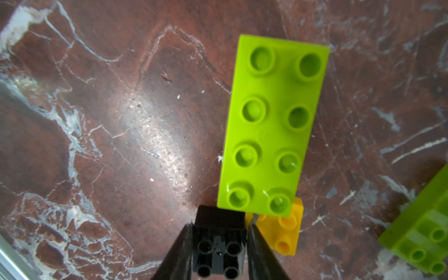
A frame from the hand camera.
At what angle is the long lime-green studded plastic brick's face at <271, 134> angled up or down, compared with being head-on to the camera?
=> Down by 12°
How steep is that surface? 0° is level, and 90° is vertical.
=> 2°
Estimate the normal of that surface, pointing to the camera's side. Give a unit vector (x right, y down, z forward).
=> [-0.03, 0.23, -0.97]
